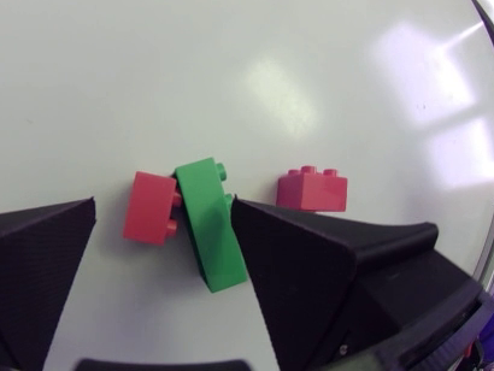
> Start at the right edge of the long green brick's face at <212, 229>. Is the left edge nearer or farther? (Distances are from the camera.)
Nearer
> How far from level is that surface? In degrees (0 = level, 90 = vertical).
2 degrees
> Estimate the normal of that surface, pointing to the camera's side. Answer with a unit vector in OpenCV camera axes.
(0.29, -0.06, -0.96)
